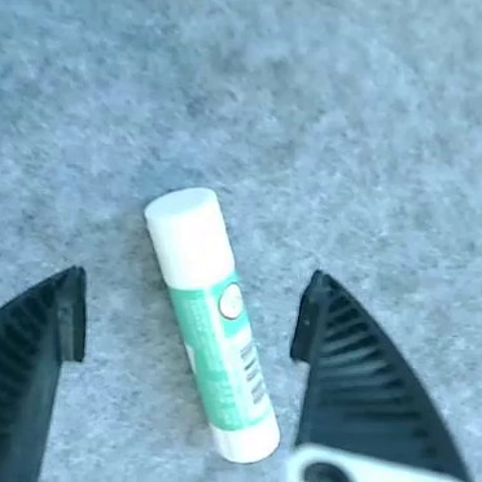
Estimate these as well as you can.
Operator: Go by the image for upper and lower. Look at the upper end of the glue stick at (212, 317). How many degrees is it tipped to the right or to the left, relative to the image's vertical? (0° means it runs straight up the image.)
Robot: To the left by 16 degrees.
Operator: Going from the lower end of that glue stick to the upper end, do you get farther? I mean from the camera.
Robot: No.
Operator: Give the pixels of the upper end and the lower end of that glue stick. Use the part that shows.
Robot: (175, 190) and (254, 462)
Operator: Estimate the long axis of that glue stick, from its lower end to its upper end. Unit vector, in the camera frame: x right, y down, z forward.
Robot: x=-0.23, y=-0.89, z=-0.39
